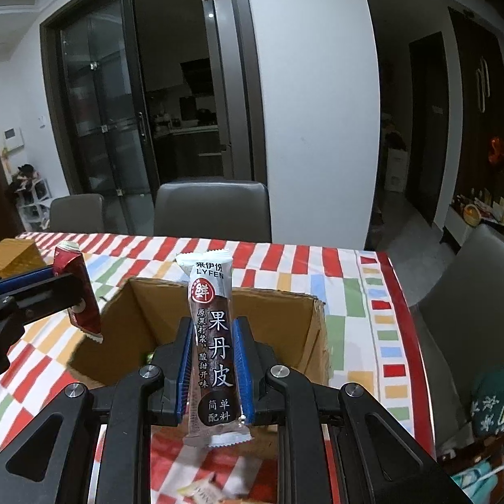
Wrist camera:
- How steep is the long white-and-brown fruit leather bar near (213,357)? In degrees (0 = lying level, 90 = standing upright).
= 22 degrees
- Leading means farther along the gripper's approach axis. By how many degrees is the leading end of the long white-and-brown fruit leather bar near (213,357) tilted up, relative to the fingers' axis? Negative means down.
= 41
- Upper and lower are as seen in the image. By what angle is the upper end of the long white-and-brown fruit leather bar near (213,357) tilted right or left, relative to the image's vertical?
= 2 degrees left
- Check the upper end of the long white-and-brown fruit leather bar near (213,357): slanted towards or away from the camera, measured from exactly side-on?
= Away
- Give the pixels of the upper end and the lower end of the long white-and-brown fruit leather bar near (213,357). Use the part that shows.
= (209,250) and (217,461)
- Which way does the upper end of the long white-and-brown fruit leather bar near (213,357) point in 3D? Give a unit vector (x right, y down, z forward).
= x=-0.12, y=-0.82, z=0.56
